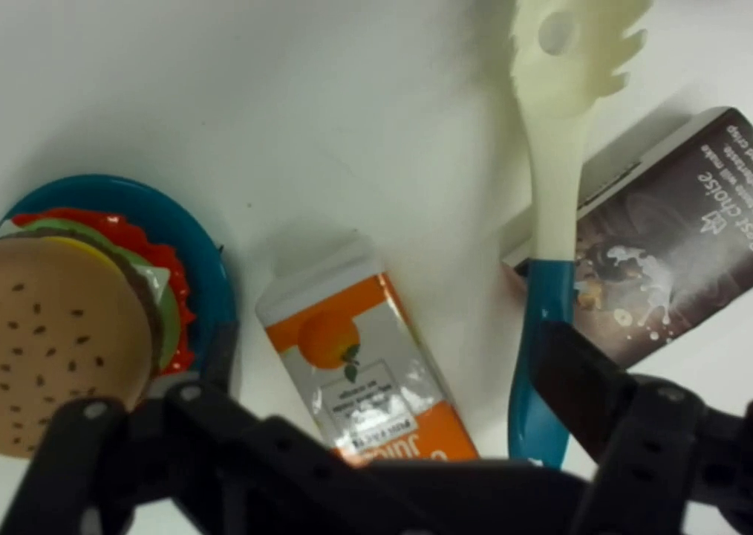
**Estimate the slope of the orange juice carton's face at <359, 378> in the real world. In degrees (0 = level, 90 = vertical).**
6 degrees.

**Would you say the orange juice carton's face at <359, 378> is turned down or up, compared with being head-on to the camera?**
Down.

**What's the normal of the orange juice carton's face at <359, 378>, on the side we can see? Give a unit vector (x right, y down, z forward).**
x=0.01, y=0.09, z=-1.00

